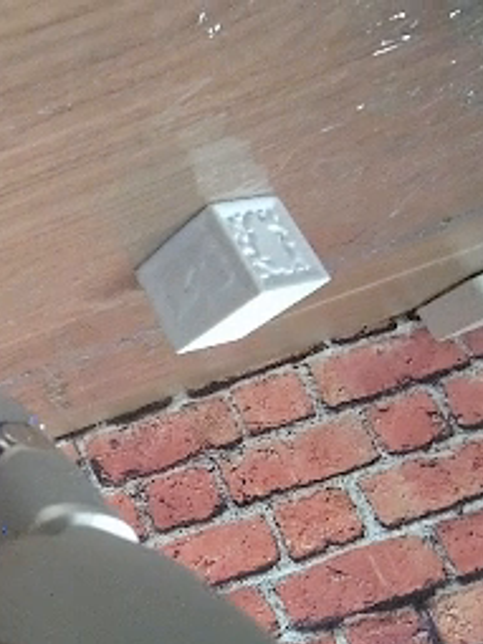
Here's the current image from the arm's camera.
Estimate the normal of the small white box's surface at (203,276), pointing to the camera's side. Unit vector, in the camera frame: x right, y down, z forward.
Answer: [-0.45, 0.06, -0.89]
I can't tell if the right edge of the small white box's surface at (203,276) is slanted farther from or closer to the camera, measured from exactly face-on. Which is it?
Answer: Closer.
